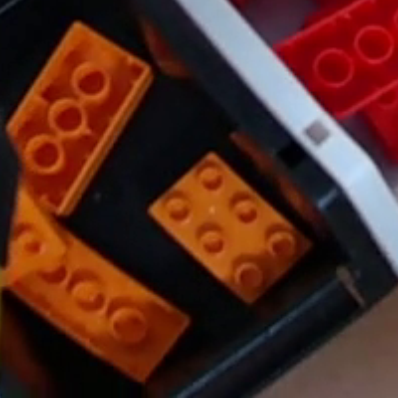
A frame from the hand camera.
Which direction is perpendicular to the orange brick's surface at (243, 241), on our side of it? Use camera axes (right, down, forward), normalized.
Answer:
[-0.03, -0.02, -1.00]
